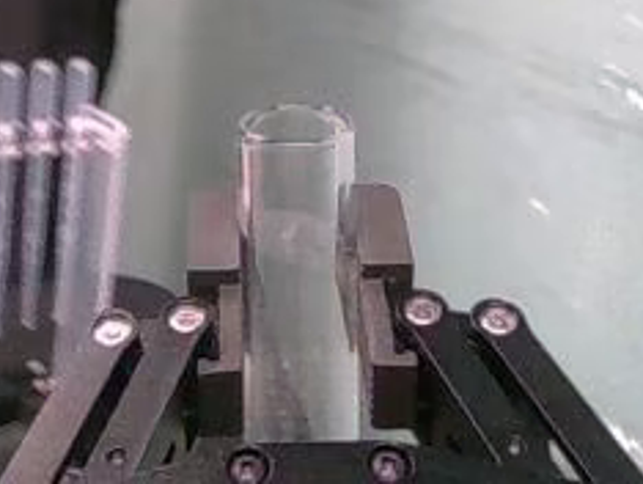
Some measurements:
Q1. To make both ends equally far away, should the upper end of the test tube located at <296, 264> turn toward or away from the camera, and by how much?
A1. turn it away from the camera by 12 degrees

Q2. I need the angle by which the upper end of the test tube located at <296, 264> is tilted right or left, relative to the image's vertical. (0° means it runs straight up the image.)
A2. left by 3 degrees

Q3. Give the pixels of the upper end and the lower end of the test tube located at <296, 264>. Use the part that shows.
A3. <288, 105> and <304, 440>

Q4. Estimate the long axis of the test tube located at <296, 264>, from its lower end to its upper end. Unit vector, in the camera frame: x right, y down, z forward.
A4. x=-0.04, y=-0.98, z=-0.18

